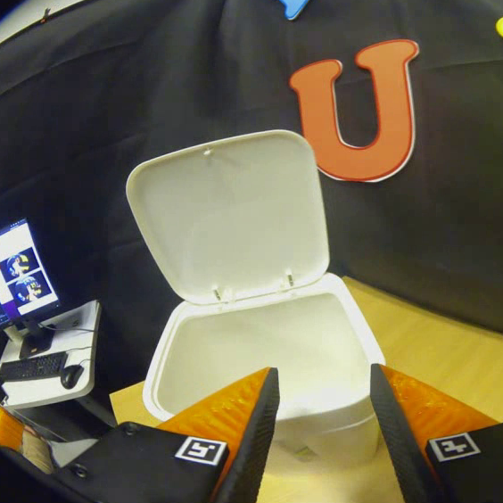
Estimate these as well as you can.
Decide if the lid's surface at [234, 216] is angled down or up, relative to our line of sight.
down
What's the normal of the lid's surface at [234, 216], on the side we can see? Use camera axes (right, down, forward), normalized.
x=0.01, y=0.49, z=-0.87
